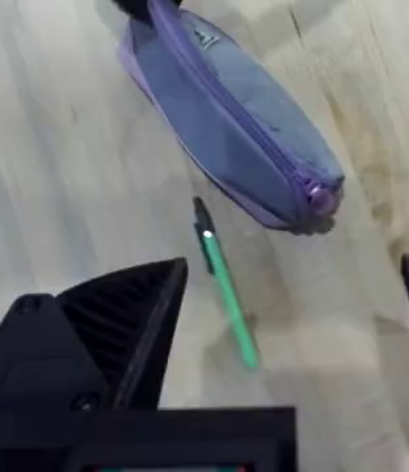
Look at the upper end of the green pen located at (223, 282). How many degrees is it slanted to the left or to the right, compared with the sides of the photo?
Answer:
Left by 20 deg
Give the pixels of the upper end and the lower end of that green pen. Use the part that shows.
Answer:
(193, 198) and (254, 368)
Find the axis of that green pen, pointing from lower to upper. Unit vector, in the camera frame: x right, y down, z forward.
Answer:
(-0.33, -0.93, 0.16)
